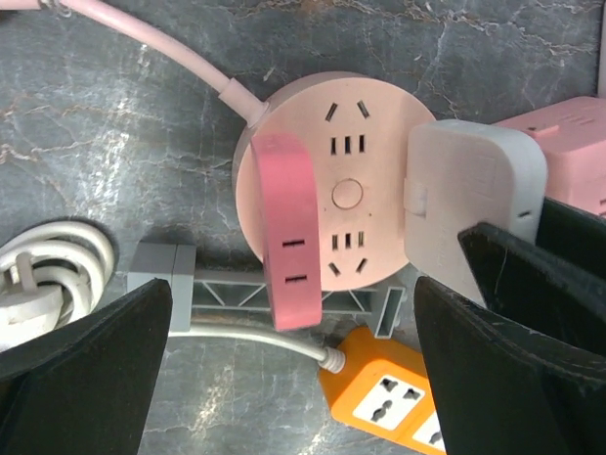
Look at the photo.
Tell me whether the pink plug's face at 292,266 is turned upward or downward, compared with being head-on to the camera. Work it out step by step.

Normal (right, down, forward): x=0.22, y=0.37, z=-0.90
Result: Down

